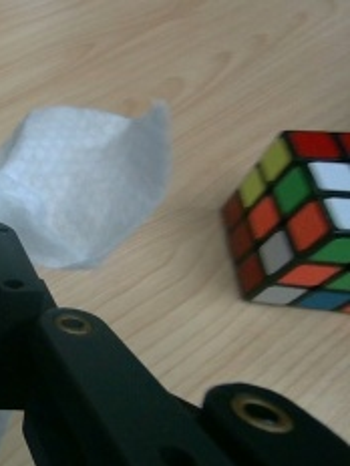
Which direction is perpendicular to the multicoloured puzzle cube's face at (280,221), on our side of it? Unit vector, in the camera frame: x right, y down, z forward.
(-0.90, -0.09, -0.43)
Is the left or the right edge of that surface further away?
the left edge
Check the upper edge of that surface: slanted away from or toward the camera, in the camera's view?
away from the camera
